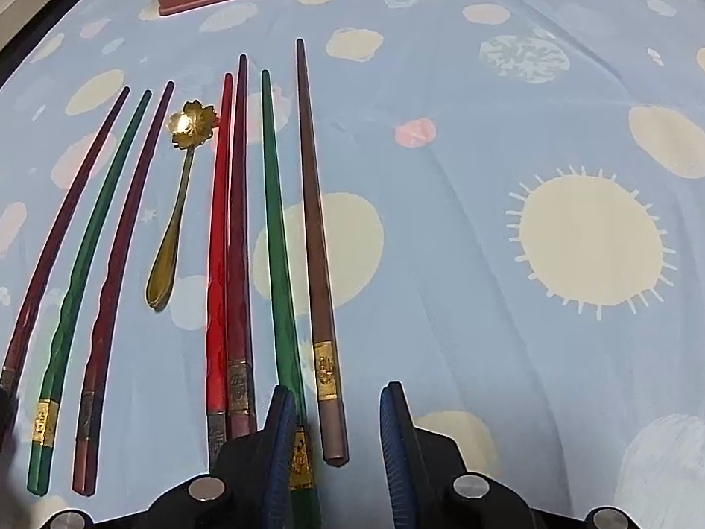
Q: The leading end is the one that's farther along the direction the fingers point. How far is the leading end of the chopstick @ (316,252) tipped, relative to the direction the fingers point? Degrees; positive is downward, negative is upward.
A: -44
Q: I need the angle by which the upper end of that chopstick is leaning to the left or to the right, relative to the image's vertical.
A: Left by 5°.
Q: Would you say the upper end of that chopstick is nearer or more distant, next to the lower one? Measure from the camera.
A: More distant.
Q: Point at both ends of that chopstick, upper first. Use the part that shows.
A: (299,38) and (336,466)
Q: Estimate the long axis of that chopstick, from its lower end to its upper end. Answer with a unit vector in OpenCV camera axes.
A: x=-0.11, y=-0.83, z=0.55
